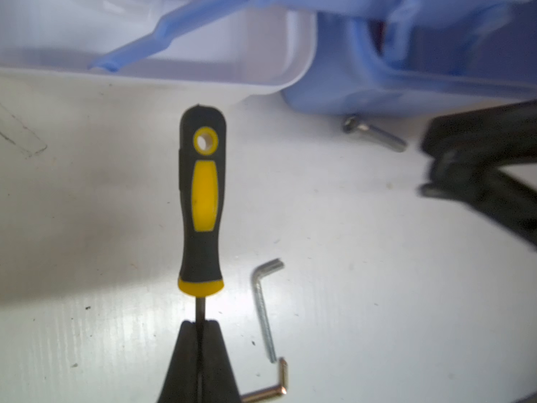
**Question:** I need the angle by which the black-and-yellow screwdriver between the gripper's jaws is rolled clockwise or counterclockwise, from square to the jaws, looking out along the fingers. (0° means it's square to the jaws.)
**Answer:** 0°

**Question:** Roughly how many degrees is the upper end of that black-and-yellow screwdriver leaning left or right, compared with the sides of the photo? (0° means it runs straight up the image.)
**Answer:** 0°

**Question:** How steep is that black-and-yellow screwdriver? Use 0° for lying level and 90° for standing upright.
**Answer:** 6°

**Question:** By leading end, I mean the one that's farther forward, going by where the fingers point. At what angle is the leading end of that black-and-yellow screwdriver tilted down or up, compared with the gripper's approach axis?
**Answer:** 70° up

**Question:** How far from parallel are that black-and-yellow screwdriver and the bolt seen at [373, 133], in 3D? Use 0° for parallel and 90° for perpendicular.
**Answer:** 74°

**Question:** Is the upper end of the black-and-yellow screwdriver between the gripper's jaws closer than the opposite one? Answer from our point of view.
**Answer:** Yes

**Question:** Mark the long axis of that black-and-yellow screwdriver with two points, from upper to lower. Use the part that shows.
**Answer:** [202, 105] and [201, 325]

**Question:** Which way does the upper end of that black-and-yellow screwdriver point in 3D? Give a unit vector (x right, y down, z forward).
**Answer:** [0.04, -0.99, -0.12]

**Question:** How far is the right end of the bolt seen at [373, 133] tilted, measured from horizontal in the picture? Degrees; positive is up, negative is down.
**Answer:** -25

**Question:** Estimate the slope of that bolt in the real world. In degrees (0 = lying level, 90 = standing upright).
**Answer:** 2°

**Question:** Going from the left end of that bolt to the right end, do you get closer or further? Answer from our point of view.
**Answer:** Further

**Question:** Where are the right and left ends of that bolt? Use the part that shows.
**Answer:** [406, 148] and [344, 119]

